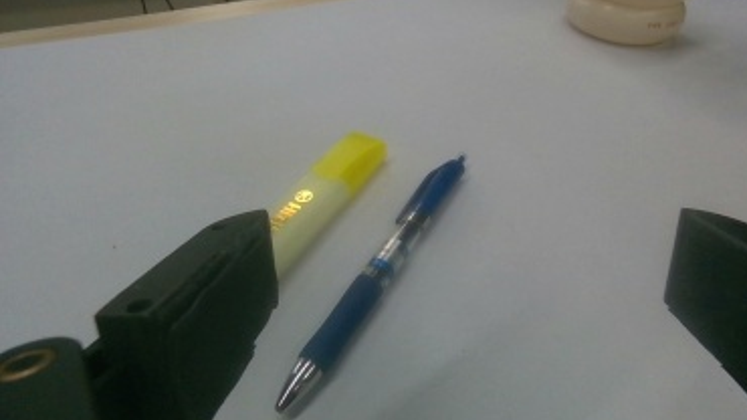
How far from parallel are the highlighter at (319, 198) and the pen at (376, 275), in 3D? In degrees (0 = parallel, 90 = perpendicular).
3 degrees.
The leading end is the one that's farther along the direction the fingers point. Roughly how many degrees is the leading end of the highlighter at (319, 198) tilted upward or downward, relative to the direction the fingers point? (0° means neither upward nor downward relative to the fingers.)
Up by 26 degrees.
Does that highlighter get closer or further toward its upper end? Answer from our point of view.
Further.
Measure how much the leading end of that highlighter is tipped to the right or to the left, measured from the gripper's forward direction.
Right by 24 degrees.
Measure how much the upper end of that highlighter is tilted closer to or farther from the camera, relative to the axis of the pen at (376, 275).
0 degrees.
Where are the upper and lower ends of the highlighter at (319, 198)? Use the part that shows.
(373, 134) and (262, 265)
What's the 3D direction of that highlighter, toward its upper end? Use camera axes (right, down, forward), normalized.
x=0.45, y=-0.65, z=0.61
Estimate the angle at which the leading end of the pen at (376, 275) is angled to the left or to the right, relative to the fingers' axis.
Right by 26 degrees.
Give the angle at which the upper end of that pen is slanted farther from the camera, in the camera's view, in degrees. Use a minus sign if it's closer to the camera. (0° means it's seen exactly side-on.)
36
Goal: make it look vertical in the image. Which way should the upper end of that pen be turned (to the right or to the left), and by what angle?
Turn it left by 34 degrees.
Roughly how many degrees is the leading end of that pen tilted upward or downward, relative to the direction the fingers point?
Up by 24 degrees.
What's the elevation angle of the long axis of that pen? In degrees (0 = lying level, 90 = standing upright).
0 degrees.
